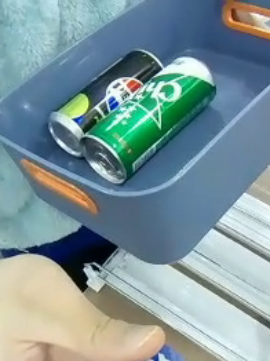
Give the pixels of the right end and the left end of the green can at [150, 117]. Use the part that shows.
[209, 70] and [92, 167]
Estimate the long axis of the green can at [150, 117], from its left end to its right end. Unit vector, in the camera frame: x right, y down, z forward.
x=0.68, y=-0.63, z=0.38
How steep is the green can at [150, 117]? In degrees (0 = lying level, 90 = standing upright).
2 degrees
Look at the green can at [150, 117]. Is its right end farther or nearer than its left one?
Farther
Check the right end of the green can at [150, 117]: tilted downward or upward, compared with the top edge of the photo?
Up
